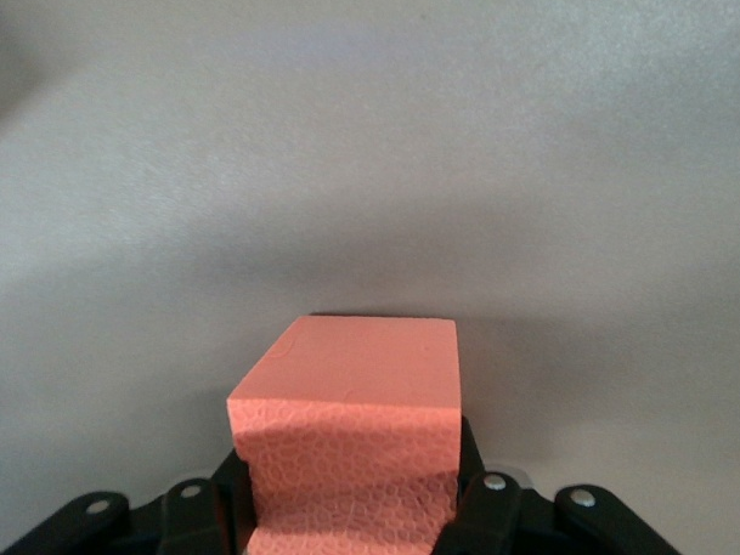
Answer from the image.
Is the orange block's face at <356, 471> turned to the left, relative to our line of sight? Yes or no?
yes

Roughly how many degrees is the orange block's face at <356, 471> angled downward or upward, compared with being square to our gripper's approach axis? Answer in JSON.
{"direction": "down", "degrees": 9}

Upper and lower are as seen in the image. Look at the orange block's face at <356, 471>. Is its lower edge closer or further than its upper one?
further

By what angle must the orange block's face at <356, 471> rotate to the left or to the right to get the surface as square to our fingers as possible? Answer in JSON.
{"turn": "right", "degrees": 5}

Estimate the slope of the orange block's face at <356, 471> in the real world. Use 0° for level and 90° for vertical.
5 degrees

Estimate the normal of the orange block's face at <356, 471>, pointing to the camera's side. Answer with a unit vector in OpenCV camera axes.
x=-0.12, y=0.30, z=-0.95

